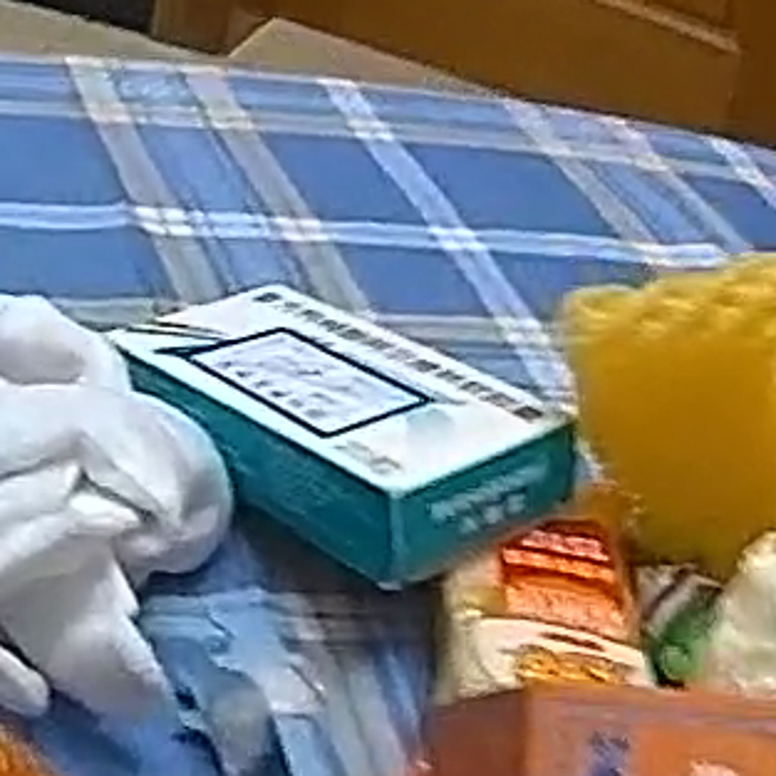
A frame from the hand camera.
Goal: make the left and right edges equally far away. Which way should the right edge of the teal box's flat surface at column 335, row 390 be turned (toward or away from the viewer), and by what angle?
Turn it 2 degrees toward the viewer.
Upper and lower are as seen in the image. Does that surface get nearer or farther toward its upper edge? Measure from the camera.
Farther.
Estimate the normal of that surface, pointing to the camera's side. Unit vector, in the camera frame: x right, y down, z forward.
(0.03, -0.91, -0.41)
